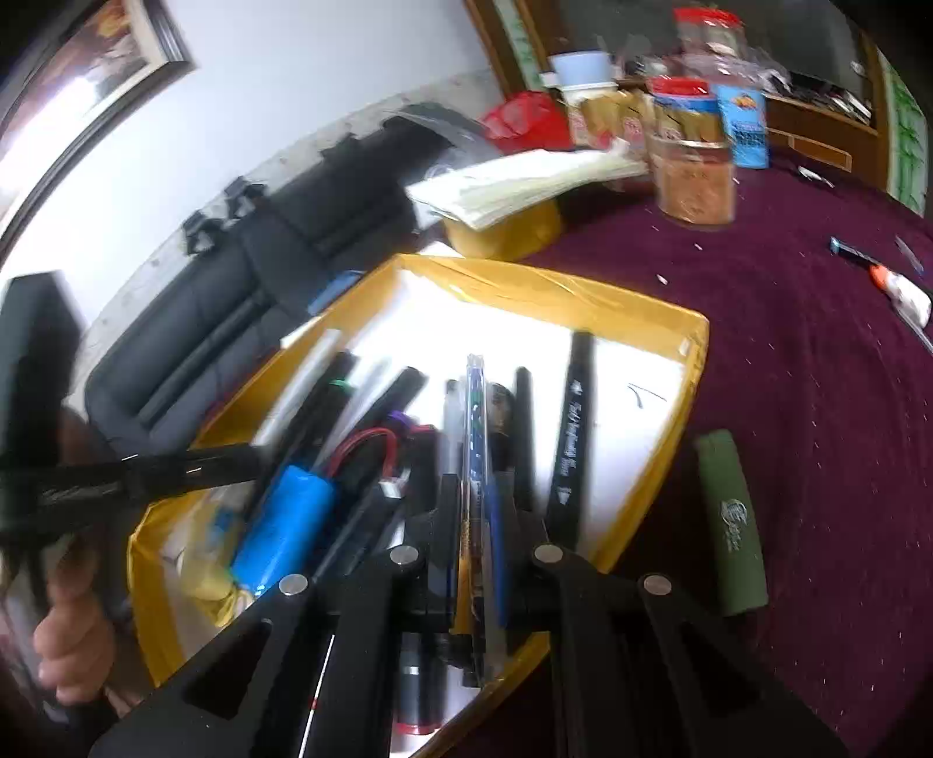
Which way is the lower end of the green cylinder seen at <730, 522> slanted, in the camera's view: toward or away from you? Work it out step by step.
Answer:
Ends: lower <741, 614>; upper <709, 432>
Axis, upper to lower (right, down, forward): [-0.14, 0.72, -0.68]
Result: toward
